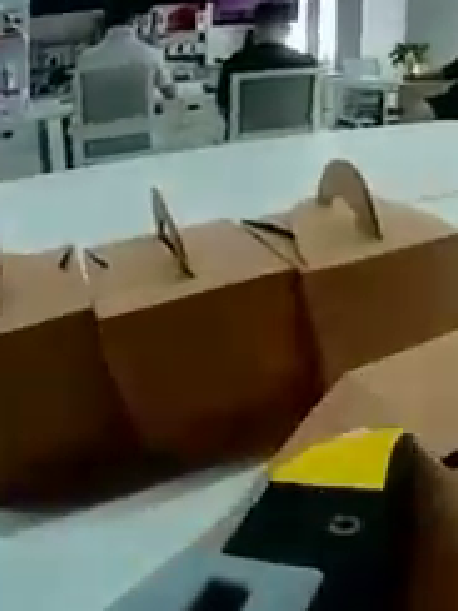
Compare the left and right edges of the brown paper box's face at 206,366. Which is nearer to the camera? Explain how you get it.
Normal (right, down, forward): x=0.28, y=0.38, z=-0.88
Result: left

